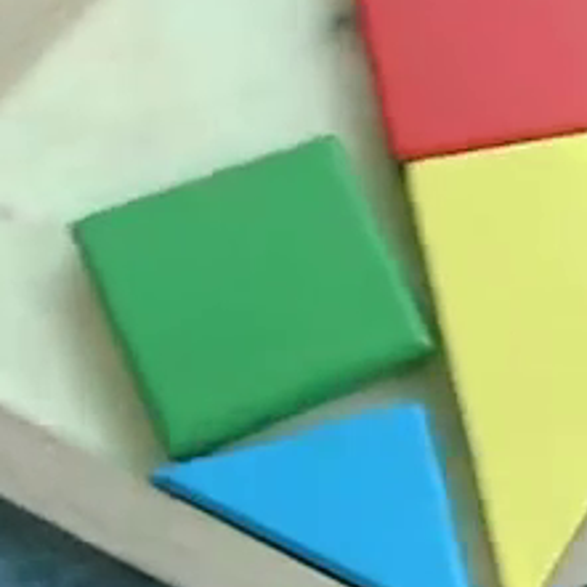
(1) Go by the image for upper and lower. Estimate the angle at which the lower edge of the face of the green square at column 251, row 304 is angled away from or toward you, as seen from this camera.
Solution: 16 degrees toward
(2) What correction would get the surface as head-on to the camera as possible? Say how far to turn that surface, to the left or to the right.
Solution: turn it 11 degrees right
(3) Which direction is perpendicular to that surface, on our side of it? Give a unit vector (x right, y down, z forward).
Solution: [-0.15, -0.28, -0.95]
